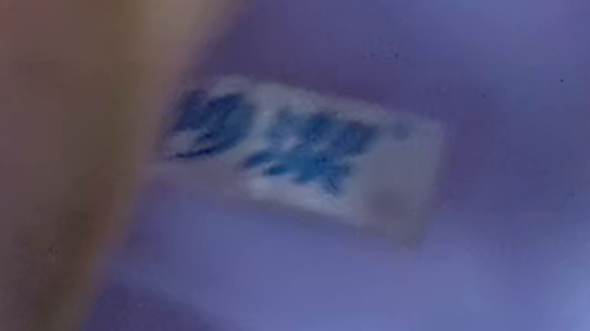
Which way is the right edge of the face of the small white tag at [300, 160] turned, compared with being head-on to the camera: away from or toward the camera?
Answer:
Away.
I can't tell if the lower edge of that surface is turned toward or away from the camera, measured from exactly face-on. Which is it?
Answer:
Away.
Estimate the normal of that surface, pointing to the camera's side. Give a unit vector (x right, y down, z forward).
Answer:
x=0.37, y=0.28, z=-0.89
